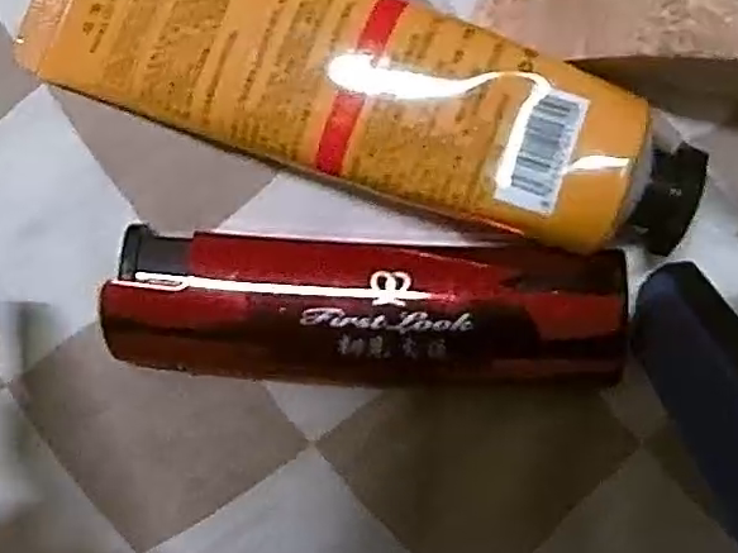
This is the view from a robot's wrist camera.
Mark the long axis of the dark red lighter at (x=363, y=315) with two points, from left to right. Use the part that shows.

(x=101, y=289) and (x=626, y=321)

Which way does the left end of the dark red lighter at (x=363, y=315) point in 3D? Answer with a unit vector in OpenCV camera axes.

[-1.00, -0.06, 0.04]

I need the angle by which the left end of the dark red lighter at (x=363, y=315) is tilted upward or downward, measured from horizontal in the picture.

4° upward

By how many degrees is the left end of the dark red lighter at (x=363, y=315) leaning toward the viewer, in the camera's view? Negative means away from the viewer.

-3

